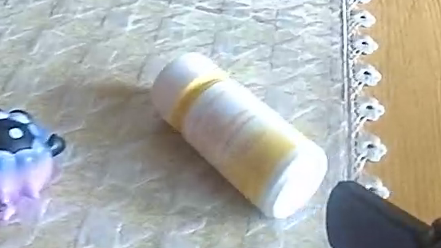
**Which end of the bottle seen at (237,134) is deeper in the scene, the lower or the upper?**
Upper.

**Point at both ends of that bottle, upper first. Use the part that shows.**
(167,64) and (306,203)

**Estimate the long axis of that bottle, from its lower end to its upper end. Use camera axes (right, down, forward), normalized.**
(-0.61, -0.62, 0.49)

